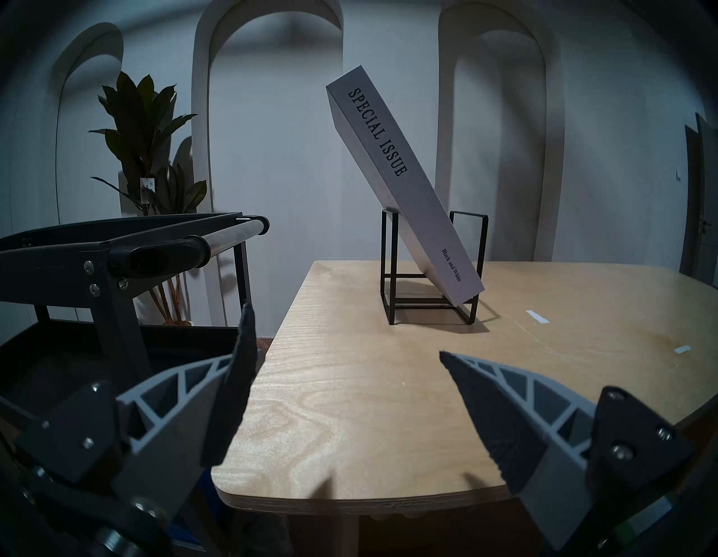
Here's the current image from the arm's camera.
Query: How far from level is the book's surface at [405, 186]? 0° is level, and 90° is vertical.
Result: 89 deg
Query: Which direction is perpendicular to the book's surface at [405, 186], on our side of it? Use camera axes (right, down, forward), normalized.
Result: (0.00, 0.32, -0.95)
